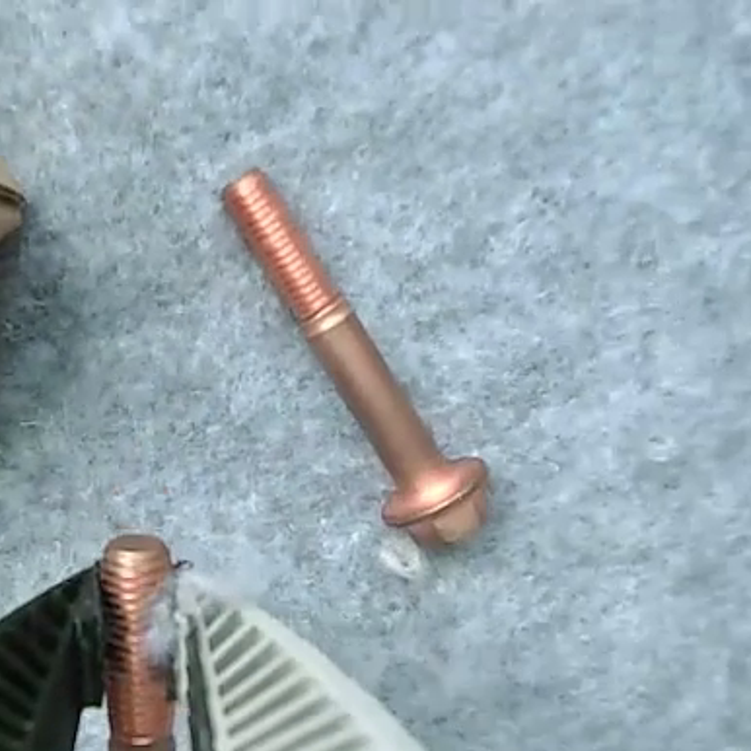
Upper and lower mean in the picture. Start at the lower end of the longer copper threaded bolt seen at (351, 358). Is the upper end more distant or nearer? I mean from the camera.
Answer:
nearer
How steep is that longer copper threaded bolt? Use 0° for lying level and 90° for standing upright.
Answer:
3 deg
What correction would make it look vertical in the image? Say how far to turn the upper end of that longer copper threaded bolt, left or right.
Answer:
turn it 32 deg right
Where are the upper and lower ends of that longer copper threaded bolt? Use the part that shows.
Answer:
(238, 178) and (465, 539)
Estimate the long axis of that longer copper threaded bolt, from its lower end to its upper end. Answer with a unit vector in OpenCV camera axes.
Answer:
x=-0.51, y=-0.83, z=-0.21
